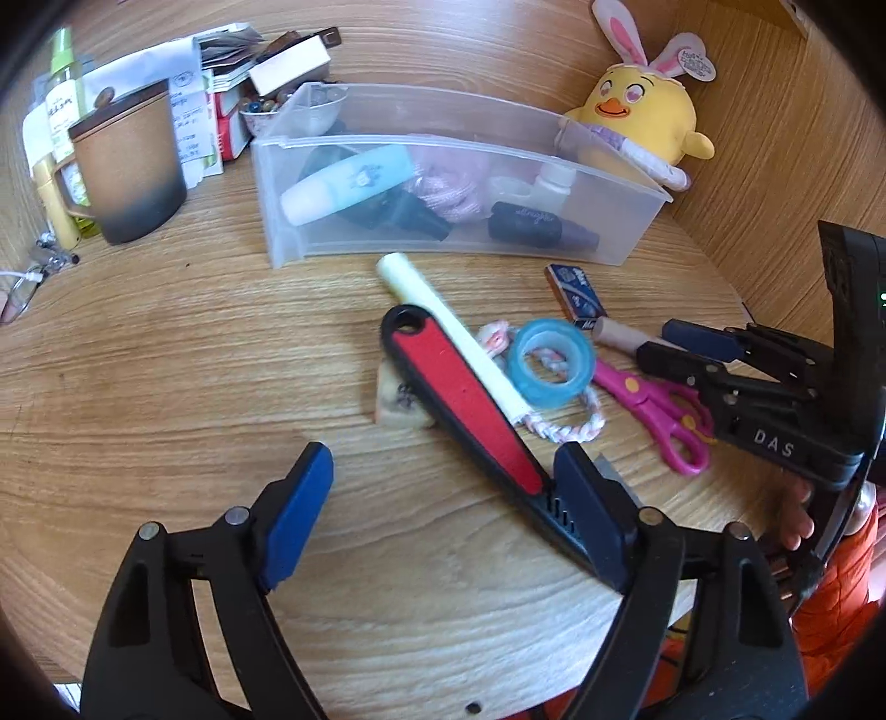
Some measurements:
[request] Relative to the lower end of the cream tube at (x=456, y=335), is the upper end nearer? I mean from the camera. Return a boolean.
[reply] False
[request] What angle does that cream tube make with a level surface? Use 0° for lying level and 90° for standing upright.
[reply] 2 deg
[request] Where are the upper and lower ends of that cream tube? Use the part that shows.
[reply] (x=386, y=254) and (x=525, y=417)
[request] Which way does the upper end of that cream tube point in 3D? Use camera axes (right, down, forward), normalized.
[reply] [-0.58, -0.73, 0.35]
